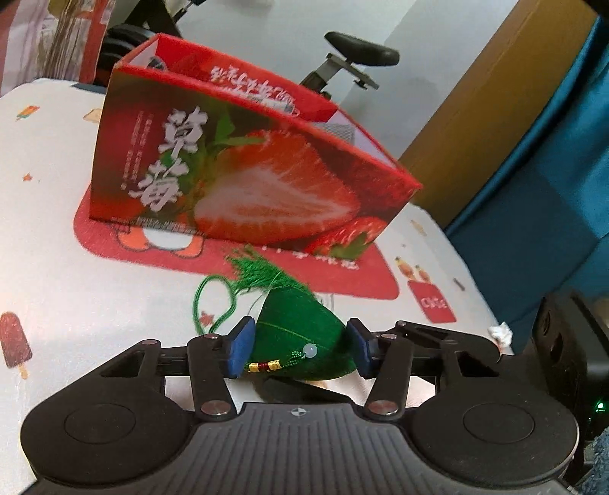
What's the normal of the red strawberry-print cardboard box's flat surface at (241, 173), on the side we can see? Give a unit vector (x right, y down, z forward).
x=0.31, y=0.73, z=-0.61
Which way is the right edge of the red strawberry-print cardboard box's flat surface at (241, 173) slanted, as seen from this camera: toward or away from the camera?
Away from the camera.
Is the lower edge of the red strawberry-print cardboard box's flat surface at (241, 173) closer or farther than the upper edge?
Farther.
